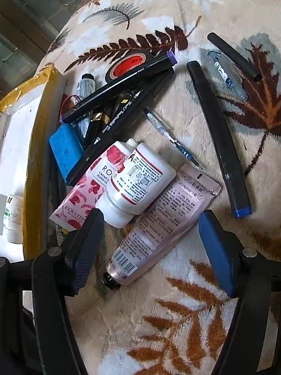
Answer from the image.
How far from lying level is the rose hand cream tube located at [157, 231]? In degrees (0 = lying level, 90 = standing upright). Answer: 9 deg
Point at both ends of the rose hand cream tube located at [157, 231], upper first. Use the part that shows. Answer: [206, 173] and [105, 285]
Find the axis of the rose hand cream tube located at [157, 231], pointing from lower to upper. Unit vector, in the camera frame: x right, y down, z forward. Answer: [0.66, -0.75, 0.02]
